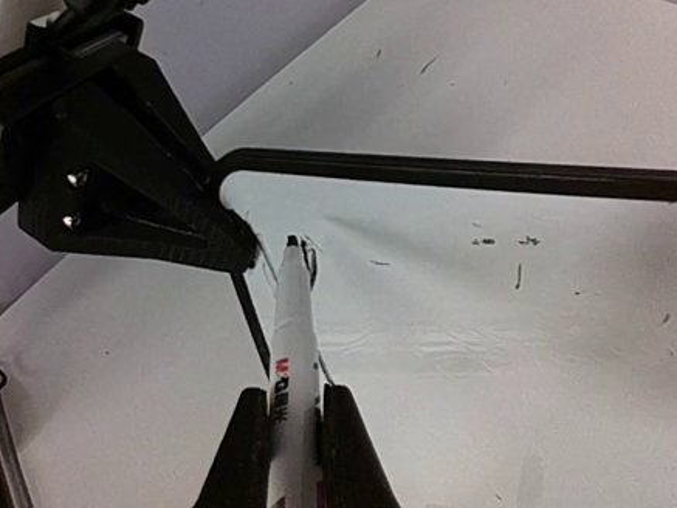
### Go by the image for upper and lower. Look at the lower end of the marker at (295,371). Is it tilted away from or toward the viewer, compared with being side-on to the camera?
Toward

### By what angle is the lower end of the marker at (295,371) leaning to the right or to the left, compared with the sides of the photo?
0°

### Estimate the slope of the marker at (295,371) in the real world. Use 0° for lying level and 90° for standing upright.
20°

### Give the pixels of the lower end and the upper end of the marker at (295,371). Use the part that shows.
(294,507) and (295,236)

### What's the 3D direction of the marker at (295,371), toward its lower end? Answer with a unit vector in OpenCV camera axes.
(0.07, 0.55, -0.83)

